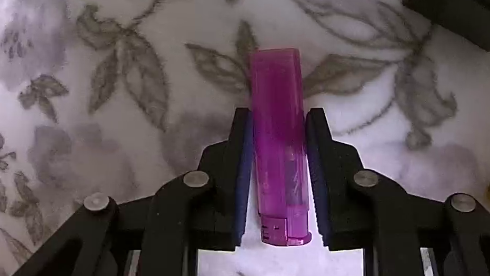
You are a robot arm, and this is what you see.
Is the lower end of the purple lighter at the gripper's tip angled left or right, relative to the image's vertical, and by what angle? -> right by 4°
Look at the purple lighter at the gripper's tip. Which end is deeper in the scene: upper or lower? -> lower
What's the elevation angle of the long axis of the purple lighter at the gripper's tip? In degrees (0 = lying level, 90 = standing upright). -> 2°
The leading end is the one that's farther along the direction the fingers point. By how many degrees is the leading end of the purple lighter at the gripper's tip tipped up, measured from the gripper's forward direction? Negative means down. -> 67
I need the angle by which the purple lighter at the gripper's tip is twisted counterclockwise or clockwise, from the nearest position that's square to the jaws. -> counterclockwise by 4°
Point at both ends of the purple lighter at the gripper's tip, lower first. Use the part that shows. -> <286, 246> and <272, 48>
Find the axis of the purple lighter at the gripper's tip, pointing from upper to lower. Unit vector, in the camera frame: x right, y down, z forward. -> x=0.07, y=0.98, z=0.18
